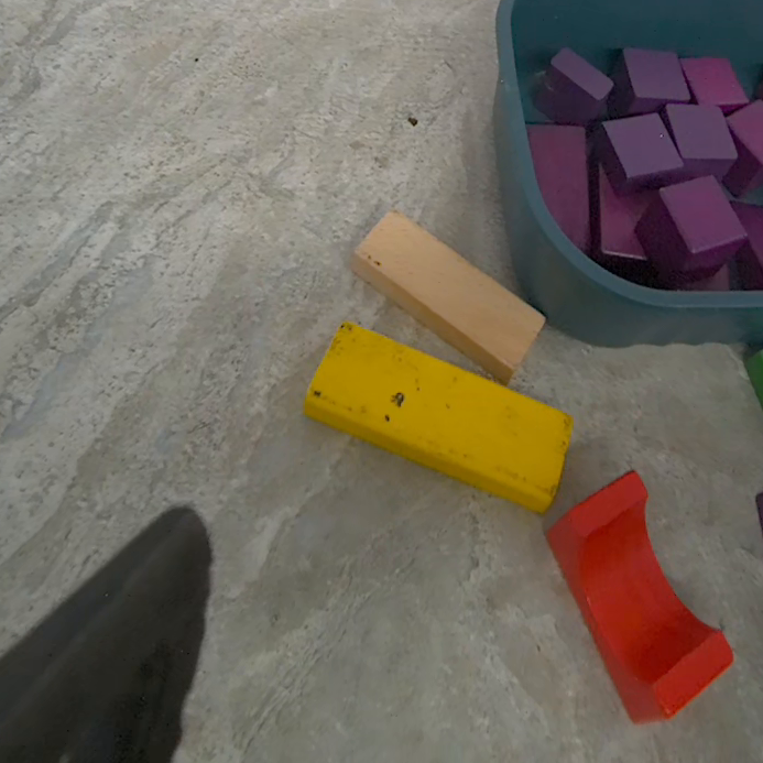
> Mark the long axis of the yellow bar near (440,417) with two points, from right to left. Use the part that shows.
(564,467) and (316,367)
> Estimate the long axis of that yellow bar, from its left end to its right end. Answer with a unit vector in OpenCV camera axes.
x=0.93, y=0.37, z=-0.06
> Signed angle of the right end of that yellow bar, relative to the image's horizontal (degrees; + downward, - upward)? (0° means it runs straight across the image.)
22
